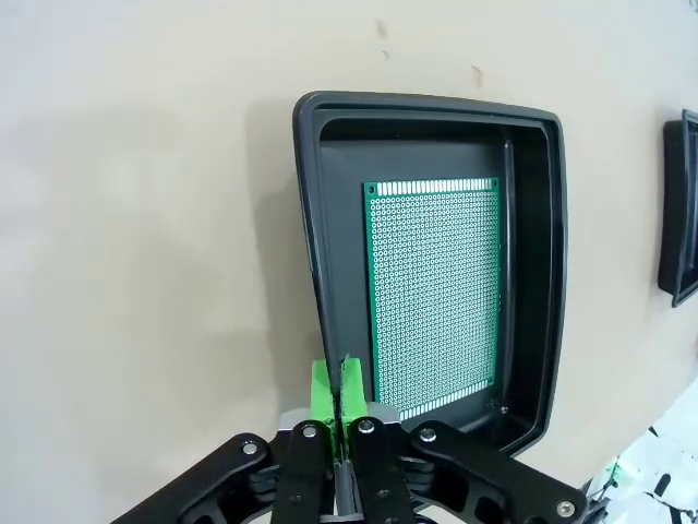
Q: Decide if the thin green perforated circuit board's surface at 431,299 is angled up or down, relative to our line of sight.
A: down
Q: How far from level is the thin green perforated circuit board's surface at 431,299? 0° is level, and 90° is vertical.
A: 3 degrees
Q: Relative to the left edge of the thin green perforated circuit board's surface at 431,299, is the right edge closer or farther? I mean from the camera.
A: farther
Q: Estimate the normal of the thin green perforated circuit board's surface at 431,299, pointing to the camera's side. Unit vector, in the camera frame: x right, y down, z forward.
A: [0.36, 0.16, -0.92]
